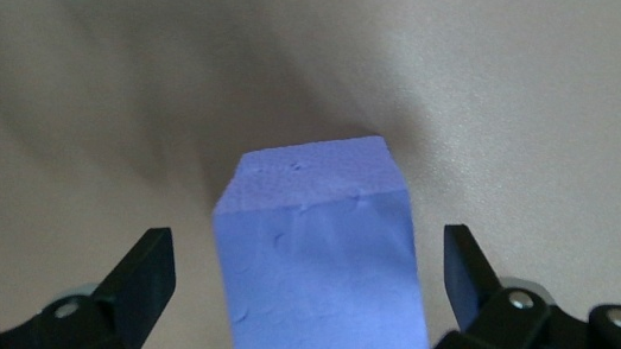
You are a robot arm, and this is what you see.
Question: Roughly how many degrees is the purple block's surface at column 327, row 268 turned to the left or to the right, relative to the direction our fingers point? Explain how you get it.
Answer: Normal (right, down, forward): [-0.01, 0.26, -0.97]
Fingers: [0.05, -0.34, 0.94]
Result: right by 2°

